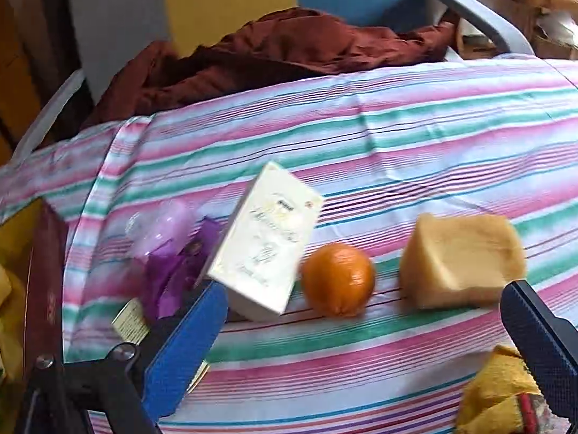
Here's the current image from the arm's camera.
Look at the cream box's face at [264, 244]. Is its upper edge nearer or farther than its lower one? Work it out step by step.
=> Normal (right, down, forward): (0.42, -0.35, -0.84)
Result: Farther.
